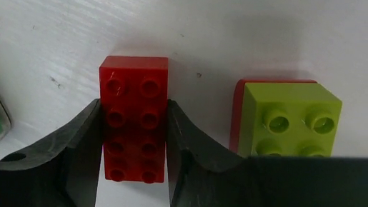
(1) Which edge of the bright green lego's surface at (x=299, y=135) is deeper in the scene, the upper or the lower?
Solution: Lower
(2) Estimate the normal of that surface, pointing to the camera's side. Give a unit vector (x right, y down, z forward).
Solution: x=0.02, y=0.37, z=-0.93
